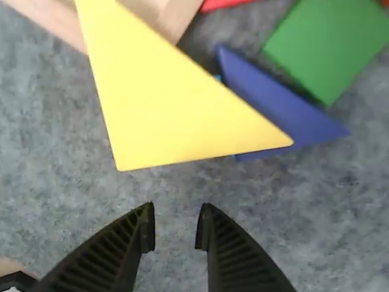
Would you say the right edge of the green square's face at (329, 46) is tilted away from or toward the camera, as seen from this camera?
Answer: away
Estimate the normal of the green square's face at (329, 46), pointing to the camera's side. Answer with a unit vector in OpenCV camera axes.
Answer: (0.08, 0.35, -0.93)
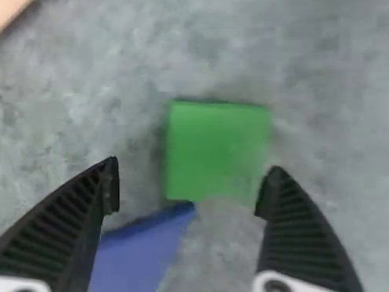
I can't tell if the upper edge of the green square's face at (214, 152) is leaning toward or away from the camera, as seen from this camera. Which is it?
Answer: toward
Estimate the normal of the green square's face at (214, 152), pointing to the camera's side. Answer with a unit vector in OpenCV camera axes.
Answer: (0.29, 0.39, -0.87)
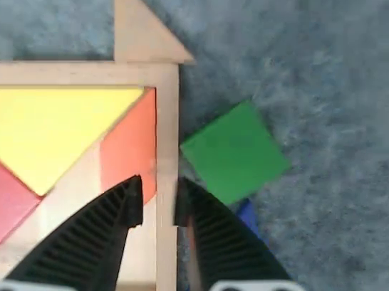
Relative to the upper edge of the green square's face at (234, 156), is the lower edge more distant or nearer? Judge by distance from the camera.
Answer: more distant
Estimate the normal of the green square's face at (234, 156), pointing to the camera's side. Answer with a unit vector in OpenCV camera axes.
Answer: (0.07, 0.22, -0.97)
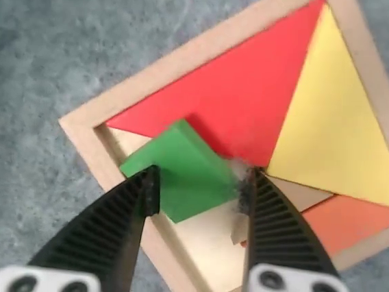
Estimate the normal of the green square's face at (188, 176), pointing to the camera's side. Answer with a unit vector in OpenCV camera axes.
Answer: (-0.11, 0.44, -0.89)
